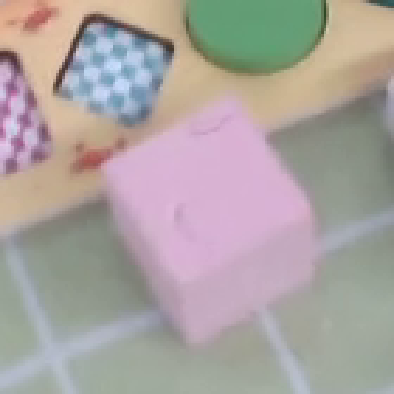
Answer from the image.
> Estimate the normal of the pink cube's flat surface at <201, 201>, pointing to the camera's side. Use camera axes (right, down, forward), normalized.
(-0.10, -0.46, -0.88)
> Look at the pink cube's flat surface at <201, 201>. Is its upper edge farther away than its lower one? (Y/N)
Y
